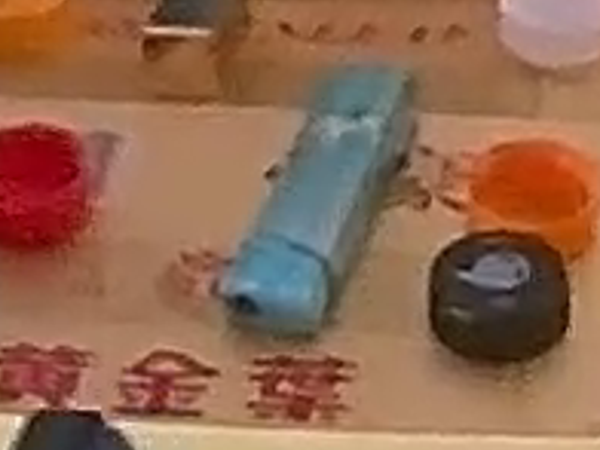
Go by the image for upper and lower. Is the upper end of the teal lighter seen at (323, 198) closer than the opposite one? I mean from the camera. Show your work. Ends: upper (390, 63); lower (257, 333)
Axis, lower to upper (right, down, forward): [0.33, -0.66, 0.67]
Result: no
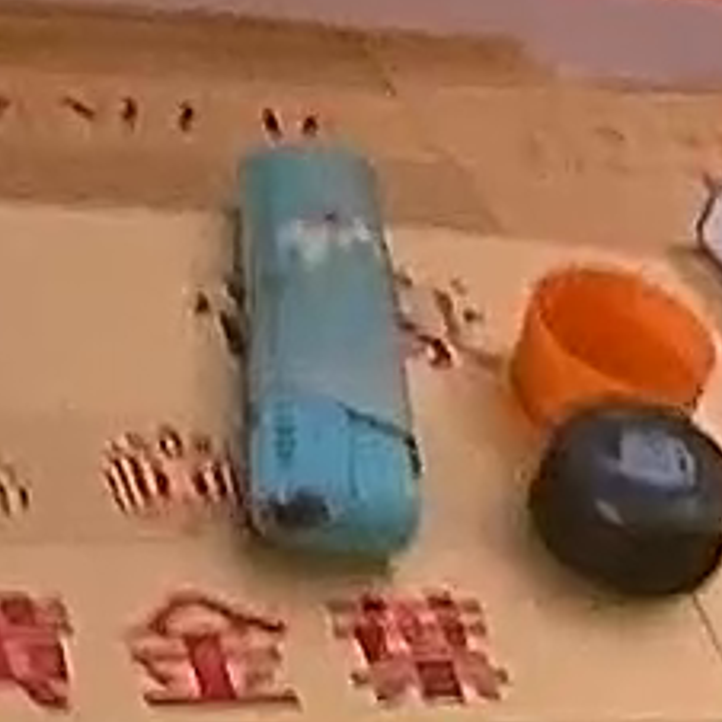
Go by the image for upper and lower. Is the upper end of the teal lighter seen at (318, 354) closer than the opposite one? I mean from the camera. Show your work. Ends: upper (301, 136); lower (332, 573)
Axis, lower to upper (right, down, forward): [-0.06, -0.65, 0.76]
Result: no
